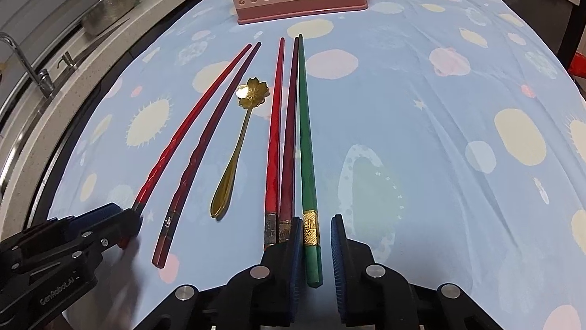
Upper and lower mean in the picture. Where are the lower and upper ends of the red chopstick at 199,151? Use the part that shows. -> 157,267 and 260,42
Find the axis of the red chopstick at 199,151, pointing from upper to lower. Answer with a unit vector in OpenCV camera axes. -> [-0.21, 0.84, -0.50]
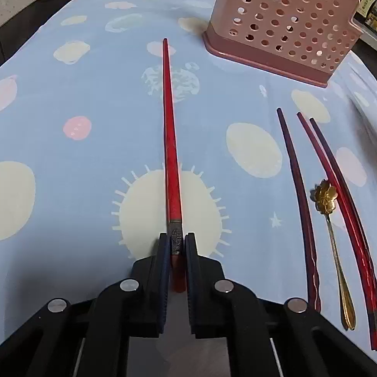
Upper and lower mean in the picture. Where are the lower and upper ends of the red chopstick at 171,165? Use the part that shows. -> 178,292 and 165,38
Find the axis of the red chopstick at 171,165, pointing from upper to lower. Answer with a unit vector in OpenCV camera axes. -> [0.08, 0.90, -0.44]
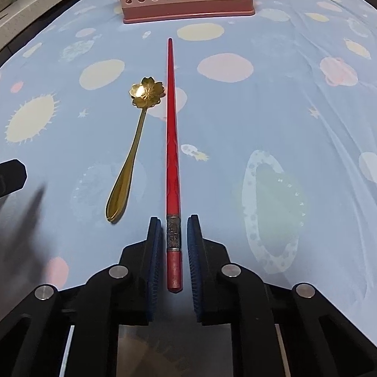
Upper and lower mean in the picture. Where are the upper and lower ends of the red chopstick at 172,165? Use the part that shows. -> 170,38 and 175,292
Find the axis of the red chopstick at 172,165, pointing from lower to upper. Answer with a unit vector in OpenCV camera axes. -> [-0.05, -0.87, 0.49]
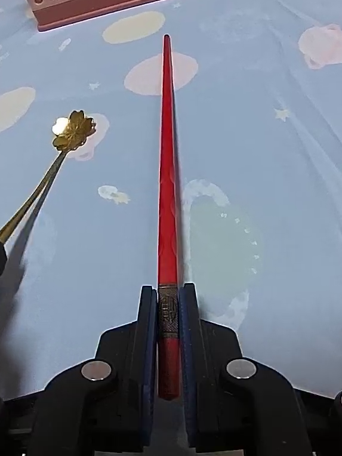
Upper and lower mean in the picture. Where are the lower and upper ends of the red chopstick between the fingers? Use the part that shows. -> 170,400 and 167,35
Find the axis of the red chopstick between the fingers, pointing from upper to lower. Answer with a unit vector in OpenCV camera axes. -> [0.01, 0.78, -0.63]
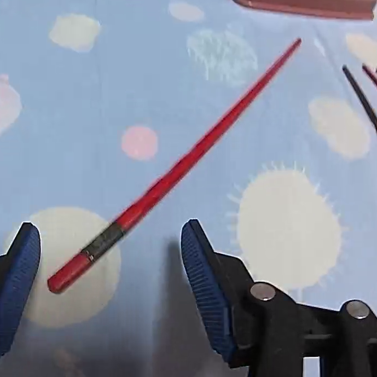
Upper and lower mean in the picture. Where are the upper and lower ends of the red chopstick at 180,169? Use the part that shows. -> 300,38 and 50,290
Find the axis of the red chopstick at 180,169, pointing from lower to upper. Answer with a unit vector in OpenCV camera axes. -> [0.60, -0.63, 0.49]
